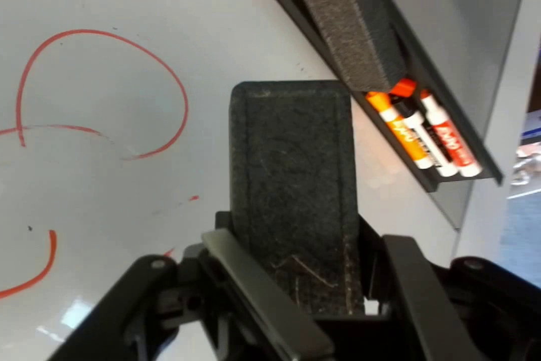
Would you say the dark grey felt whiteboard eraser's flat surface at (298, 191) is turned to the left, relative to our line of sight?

No

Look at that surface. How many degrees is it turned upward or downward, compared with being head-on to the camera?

3° up

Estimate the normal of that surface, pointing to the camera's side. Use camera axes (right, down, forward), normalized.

[0.15, -0.09, -0.98]

